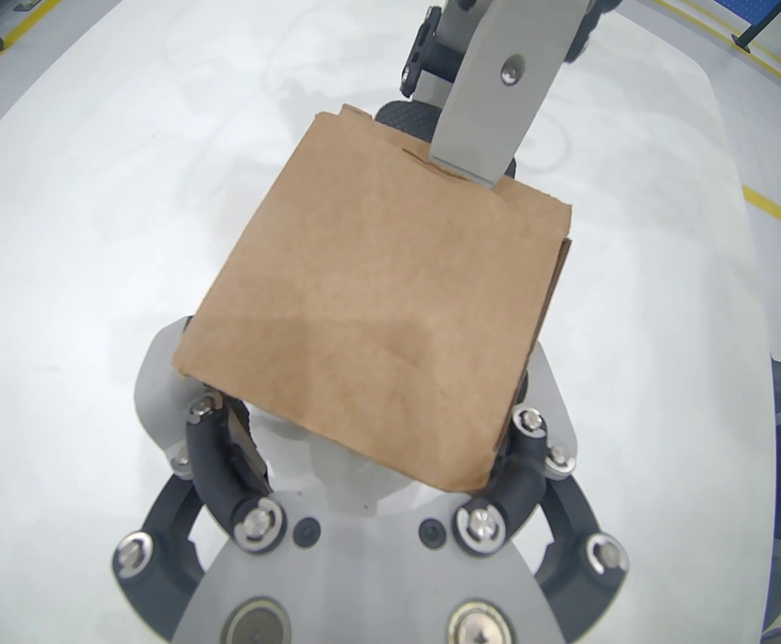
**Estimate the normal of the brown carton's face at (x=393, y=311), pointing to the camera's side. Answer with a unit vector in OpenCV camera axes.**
(0.16, -0.22, -0.96)

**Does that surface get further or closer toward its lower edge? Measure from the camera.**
Closer

